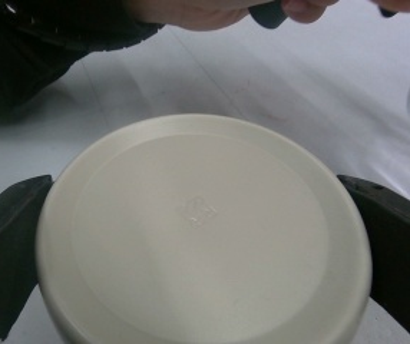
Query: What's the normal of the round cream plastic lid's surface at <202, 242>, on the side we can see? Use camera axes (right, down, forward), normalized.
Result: [0.08, -0.63, -0.77]
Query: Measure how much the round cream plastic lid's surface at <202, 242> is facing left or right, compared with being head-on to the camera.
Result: Right by 5 degrees
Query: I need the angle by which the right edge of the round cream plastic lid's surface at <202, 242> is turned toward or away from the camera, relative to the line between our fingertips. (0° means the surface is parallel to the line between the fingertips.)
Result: Toward the camera by 2 degrees
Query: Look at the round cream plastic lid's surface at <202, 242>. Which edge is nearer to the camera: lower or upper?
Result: The lower edge
